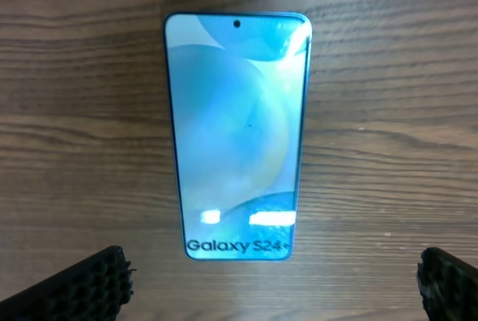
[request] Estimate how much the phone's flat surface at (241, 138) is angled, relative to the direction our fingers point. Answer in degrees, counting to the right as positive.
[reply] 3
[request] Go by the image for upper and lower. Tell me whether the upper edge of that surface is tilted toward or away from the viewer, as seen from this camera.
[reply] Toward the viewer.
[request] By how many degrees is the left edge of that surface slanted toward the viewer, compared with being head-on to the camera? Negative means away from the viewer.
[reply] -2
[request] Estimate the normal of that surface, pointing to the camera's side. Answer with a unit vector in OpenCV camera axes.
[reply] [-0.04, 0.40, -0.92]
